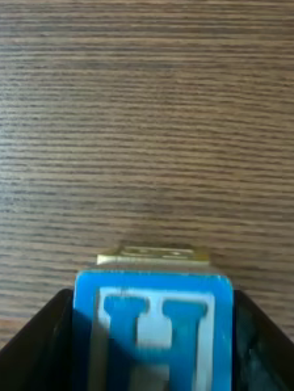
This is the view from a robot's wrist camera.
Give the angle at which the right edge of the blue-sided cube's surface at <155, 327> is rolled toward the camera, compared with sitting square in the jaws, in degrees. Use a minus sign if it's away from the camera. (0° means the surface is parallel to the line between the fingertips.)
3
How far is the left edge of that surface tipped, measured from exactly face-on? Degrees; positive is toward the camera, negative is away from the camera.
-3
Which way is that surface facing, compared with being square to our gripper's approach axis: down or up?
Up
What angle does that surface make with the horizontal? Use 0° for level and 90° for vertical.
3 degrees
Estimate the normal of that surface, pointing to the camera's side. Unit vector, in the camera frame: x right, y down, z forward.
x=-0.07, y=-0.02, z=-1.00
